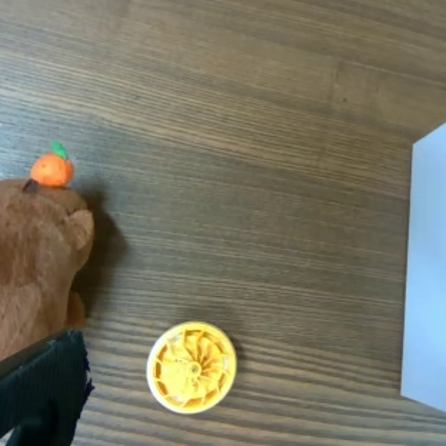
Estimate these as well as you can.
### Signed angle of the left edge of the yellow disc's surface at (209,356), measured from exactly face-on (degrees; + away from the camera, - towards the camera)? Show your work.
Normal (right, down, forward): x=0.17, y=-0.24, z=-0.96
Result: -8

